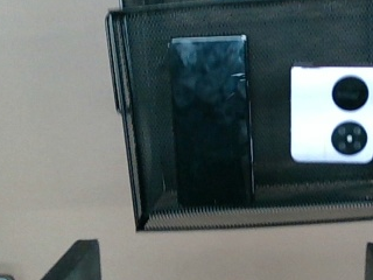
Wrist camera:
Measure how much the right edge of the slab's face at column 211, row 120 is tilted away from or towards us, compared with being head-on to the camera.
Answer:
9° towards us
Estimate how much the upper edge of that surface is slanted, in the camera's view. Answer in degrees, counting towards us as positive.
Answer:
14
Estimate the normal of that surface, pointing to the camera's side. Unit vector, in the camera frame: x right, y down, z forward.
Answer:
x=-0.21, y=0.28, z=-0.94
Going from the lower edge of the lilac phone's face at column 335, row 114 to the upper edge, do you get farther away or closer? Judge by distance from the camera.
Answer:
closer
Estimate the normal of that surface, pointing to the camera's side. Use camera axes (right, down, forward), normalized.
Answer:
x=-0.29, y=0.24, z=-0.93
